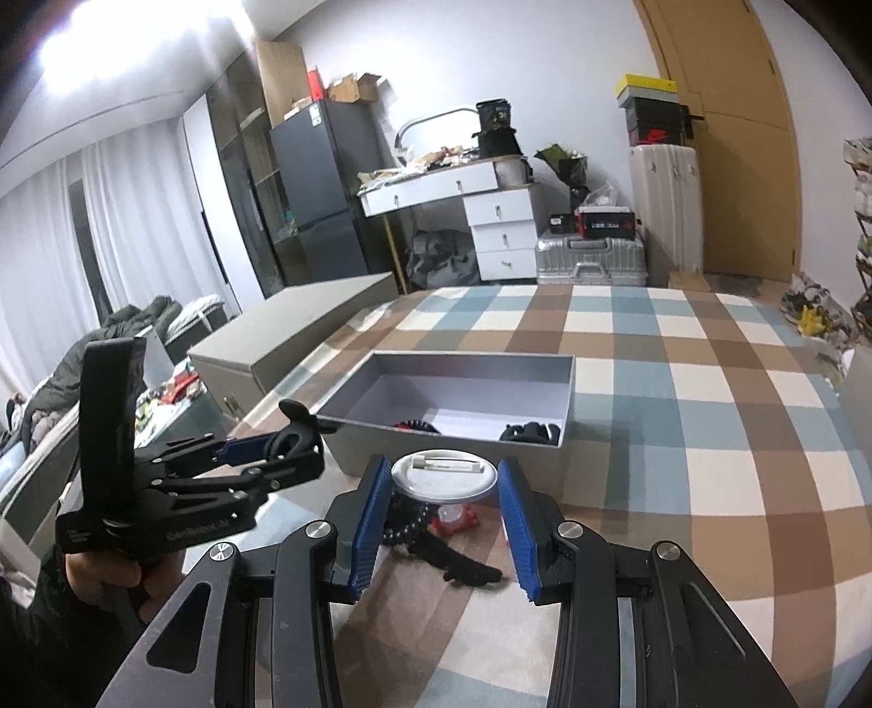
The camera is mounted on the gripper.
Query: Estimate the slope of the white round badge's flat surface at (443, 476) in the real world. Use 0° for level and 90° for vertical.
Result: 12°
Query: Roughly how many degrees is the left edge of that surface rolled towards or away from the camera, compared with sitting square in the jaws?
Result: 0°
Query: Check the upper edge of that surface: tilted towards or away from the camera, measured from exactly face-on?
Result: away from the camera
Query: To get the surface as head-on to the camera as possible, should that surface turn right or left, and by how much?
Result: 0°
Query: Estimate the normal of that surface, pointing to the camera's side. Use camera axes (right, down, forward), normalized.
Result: [-0.01, -0.90, -0.43]
